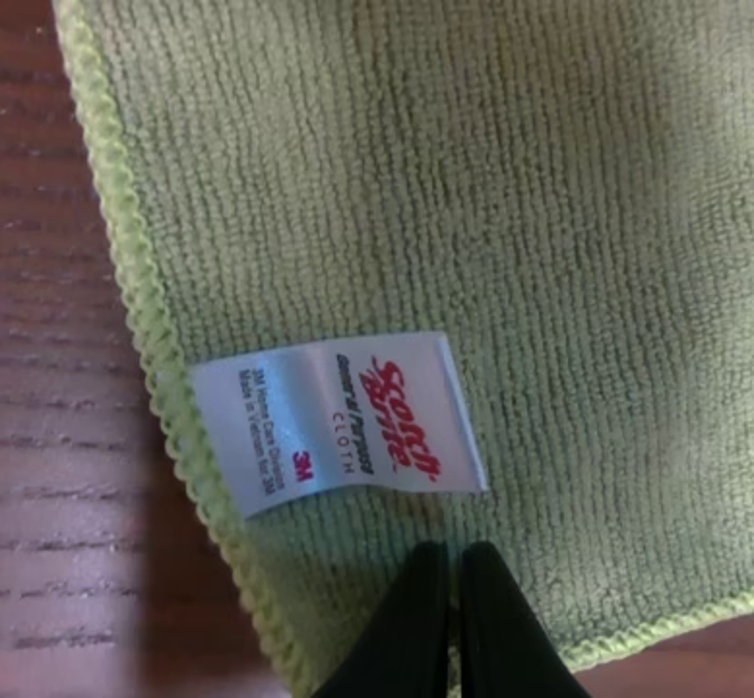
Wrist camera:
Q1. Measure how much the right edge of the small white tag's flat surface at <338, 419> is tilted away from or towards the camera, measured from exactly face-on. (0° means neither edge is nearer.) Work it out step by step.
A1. Normal (right, down, forward): x=0.07, y=0.10, z=-0.99
Result: away from the camera by 1 degree

